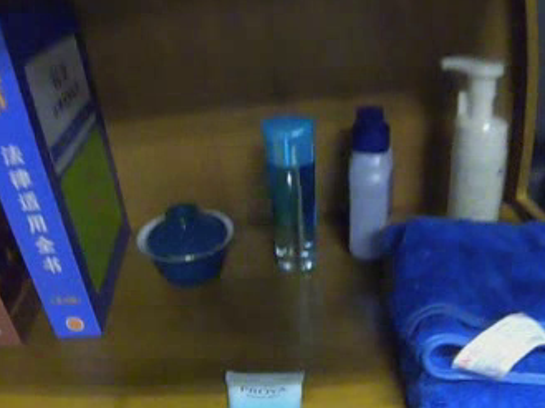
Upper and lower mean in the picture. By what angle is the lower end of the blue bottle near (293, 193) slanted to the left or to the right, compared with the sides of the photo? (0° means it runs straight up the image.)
3° right
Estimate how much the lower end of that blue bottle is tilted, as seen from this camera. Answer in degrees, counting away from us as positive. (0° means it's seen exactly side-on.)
33
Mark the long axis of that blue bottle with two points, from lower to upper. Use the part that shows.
(296, 271) and (287, 116)
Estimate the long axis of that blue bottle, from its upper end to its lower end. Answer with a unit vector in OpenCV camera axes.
(0.06, 0.84, 0.54)
